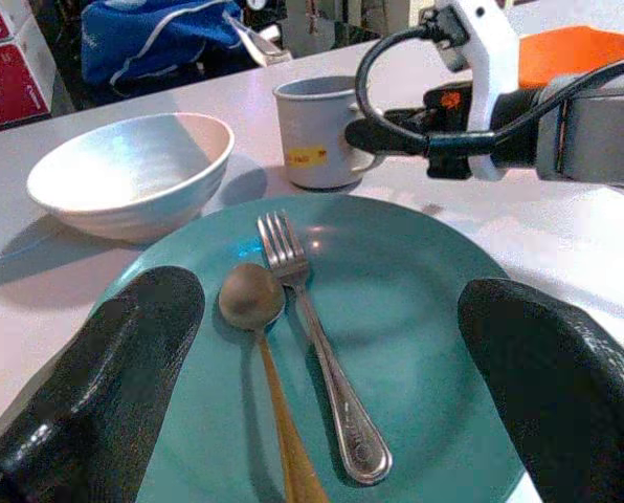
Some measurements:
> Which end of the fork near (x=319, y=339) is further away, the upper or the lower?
The upper end
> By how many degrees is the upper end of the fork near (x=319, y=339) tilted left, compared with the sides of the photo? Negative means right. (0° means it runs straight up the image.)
22
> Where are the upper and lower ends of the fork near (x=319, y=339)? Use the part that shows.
(x=268, y=213) and (x=377, y=482)
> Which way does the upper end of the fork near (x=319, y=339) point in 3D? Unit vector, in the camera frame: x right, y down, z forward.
(-0.30, -0.61, 0.73)
